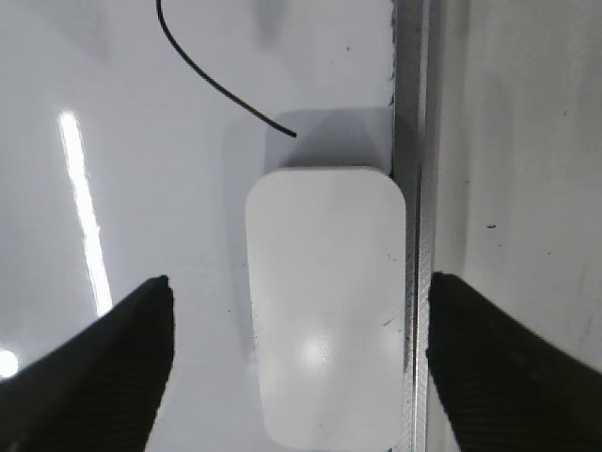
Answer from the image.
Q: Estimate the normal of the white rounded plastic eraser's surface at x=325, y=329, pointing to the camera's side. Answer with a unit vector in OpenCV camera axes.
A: [-0.15, 0.36, -0.92]
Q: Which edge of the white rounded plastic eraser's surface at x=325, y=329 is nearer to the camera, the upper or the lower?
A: the upper edge
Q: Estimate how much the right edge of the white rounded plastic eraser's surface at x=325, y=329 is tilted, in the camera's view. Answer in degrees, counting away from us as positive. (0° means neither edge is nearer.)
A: -7
